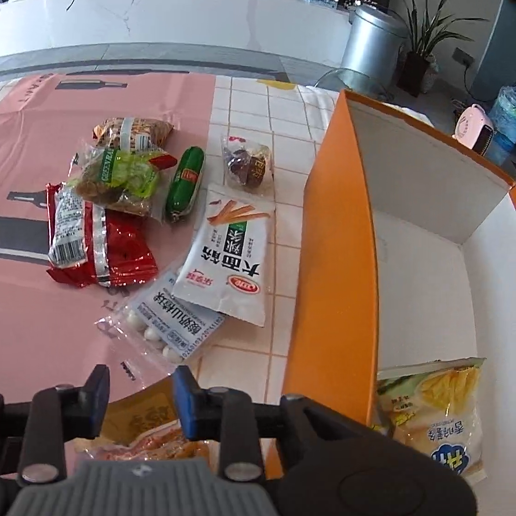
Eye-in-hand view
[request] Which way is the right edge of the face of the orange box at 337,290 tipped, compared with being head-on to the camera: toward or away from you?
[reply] toward
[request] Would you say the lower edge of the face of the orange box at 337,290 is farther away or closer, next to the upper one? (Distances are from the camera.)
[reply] closer
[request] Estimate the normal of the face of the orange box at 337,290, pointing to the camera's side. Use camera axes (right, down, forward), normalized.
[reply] x=-0.96, y=-0.24, z=-0.12
